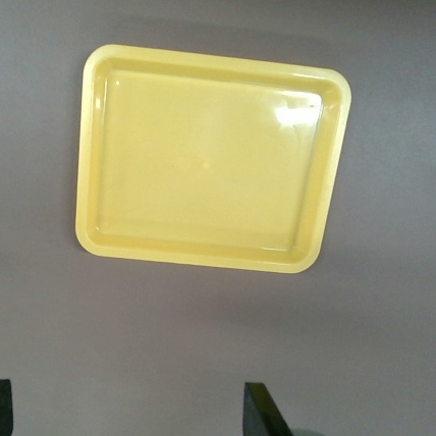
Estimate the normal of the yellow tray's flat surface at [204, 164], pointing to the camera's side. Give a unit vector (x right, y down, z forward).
x=0.16, y=0.20, z=-0.97

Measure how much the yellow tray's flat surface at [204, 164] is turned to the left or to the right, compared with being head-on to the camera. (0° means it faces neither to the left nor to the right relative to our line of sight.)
7 deg right

